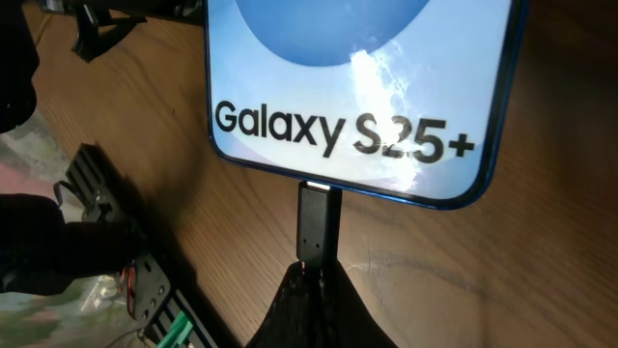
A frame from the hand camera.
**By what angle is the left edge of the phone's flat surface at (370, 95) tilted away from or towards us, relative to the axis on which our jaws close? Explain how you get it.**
Normal (right, down, forward): x=-0.42, y=0.16, z=-0.89
Line between the fingertips: x=1.00, y=0.01, z=0.00
Result: 25 degrees away

